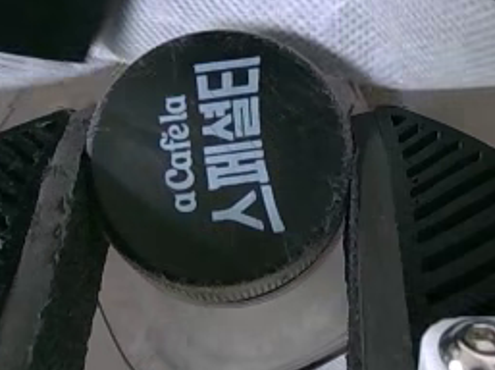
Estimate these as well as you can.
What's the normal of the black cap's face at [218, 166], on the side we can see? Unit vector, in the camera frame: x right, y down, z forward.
(-0.12, -0.08, -0.99)
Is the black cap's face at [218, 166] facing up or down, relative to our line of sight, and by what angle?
6° up
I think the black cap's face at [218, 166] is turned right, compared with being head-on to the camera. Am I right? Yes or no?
no
